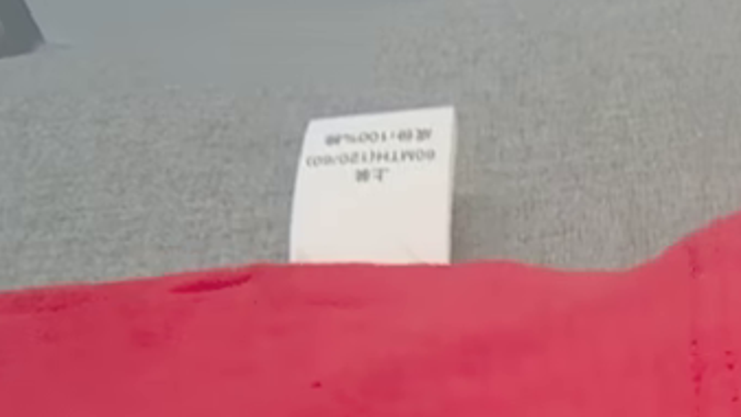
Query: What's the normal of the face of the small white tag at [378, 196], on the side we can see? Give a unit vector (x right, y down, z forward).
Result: (-0.23, -0.58, -0.78)
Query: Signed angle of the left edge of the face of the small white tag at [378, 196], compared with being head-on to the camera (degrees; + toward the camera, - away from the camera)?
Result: -16
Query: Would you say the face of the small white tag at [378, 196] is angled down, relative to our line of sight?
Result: No
